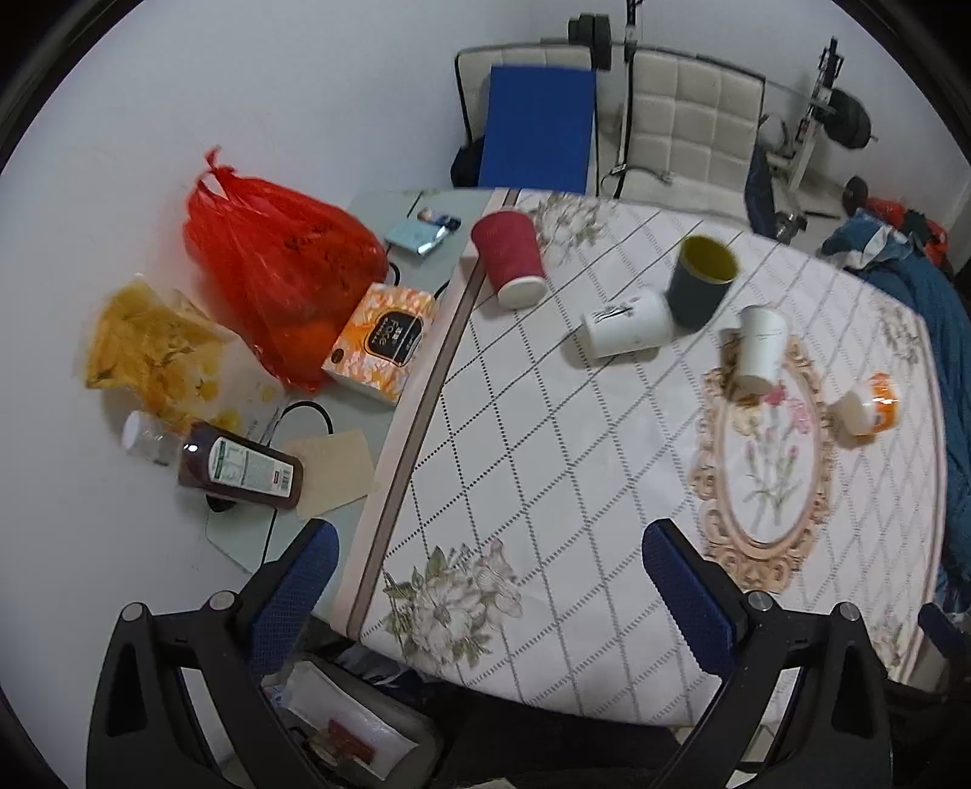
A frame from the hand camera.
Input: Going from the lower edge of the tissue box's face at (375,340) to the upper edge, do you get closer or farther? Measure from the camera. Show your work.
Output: Normal (right, down, forward): x=-0.23, y=-0.33, z=-0.92
Result: Farther.
